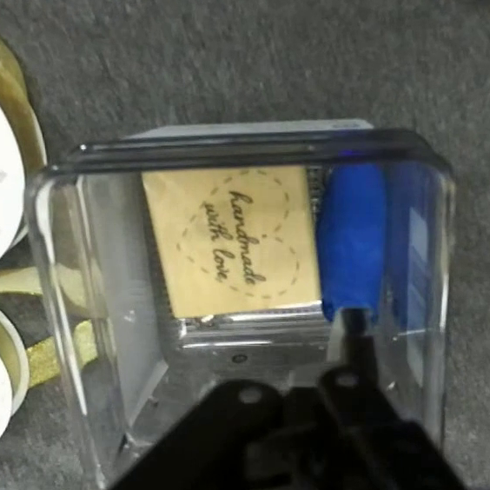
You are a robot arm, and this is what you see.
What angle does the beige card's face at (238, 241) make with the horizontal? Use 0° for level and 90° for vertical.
4 deg

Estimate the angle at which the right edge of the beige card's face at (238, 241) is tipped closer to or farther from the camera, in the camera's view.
6 deg closer to the camera

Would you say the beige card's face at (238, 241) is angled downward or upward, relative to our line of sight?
downward

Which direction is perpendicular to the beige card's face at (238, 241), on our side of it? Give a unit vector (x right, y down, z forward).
[-0.09, 0.41, -0.91]

